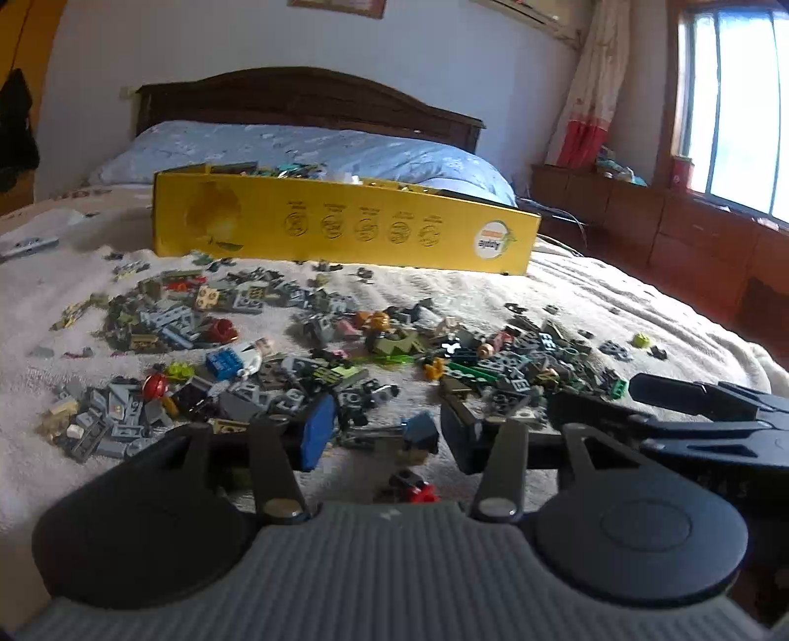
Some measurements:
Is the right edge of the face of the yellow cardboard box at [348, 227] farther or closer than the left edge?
Farther.
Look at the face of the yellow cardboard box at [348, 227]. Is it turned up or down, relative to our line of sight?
Down.
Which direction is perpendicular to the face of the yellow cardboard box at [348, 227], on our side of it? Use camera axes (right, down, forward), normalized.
x=0.32, y=0.48, z=-0.82
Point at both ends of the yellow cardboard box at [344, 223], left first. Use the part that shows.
[152, 215] and [536, 247]
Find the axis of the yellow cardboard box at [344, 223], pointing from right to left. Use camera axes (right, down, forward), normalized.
x=-0.93, y=-0.01, z=-0.38
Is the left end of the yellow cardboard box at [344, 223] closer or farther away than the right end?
Closer.
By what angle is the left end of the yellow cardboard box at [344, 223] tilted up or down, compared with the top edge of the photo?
Up by 5°.
